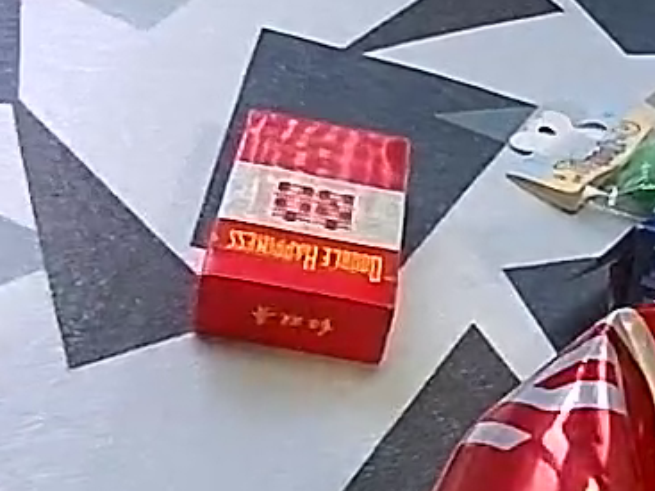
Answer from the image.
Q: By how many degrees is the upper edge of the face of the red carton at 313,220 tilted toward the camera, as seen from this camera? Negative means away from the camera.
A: -52
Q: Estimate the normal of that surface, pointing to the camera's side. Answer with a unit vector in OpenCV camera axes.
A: x=0.17, y=-0.76, z=-0.63
